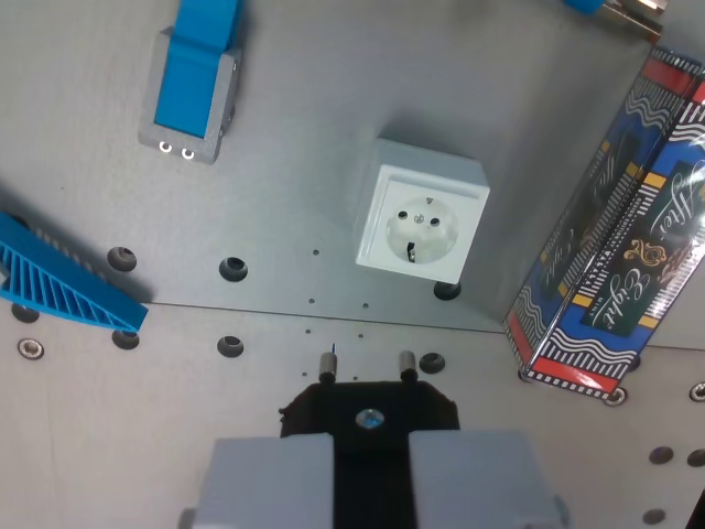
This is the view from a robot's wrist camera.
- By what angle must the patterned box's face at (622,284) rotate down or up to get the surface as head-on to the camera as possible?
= Turn it up by 30°
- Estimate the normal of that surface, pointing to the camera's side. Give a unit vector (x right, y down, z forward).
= x=0.00, y=0.45, z=-0.89
